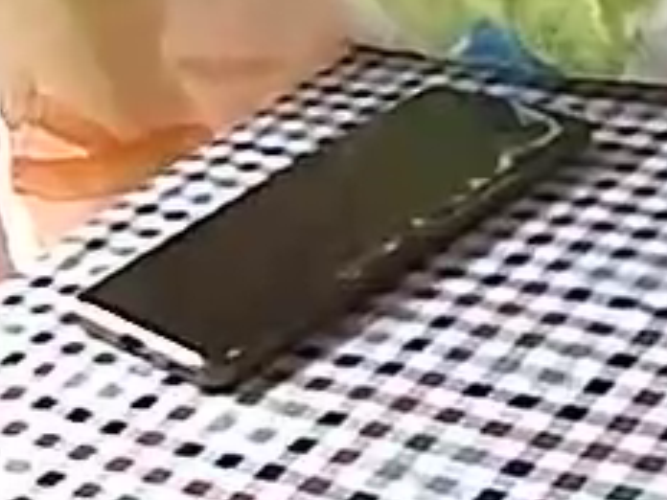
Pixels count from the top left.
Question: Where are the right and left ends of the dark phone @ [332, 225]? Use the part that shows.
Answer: [560, 86] and [111, 368]

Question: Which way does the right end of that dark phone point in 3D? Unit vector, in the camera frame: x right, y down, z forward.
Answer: [0.74, -0.44, 0.51]

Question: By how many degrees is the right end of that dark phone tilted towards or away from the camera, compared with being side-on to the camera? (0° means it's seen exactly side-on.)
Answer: 32 degrees away

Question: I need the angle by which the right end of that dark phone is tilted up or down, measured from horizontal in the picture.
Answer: 32 degrees up

